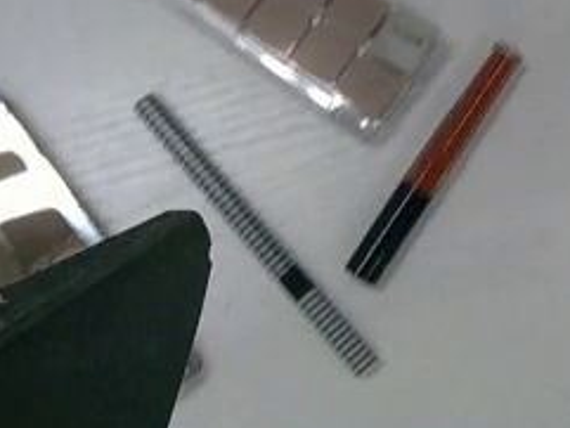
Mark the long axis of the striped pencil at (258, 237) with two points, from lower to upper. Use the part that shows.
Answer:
(373, 371) and (141, 99)
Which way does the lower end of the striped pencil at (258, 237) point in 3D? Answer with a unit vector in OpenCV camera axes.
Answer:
(0.63, 0.75, -0.18)
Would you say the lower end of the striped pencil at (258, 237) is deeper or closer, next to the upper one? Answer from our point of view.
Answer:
Closer
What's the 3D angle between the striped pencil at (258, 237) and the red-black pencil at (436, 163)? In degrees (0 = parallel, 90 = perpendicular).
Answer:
75 degrees
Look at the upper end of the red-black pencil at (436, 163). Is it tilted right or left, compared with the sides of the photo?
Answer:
Right
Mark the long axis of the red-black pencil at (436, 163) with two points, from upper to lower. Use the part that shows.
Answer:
(513, 50) and (357, 277)
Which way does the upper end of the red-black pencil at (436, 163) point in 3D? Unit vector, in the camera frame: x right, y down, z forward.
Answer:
(0.58, -0.81, 0.06)
